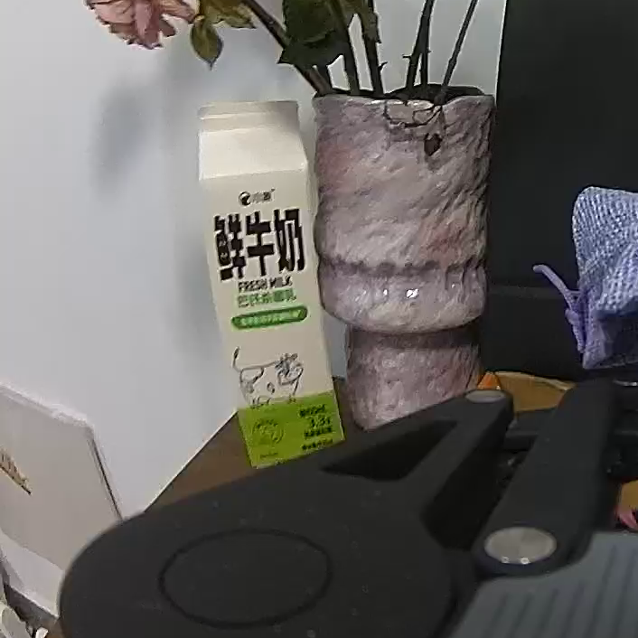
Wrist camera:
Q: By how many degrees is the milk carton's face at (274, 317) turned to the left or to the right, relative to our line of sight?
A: 6 deg right
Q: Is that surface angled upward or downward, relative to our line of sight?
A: down
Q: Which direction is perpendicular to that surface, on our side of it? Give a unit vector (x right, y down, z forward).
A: x=0.16, y=0.34, z=-0.93
